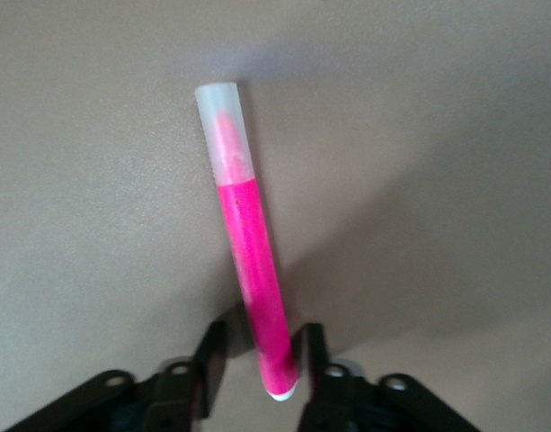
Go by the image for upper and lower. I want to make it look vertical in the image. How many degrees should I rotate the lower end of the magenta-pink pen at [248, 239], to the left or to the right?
turn it 13 deg left
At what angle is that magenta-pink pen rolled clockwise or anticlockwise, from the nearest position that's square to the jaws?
10 deg anticlockwise
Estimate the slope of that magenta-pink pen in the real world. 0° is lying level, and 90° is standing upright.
3 deg
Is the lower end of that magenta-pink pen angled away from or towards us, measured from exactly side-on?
away
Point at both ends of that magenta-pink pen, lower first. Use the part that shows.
[284, 400] and [214, 83]
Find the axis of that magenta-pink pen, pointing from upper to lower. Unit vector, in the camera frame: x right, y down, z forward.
x=0.19, y=0.96, z=0.19
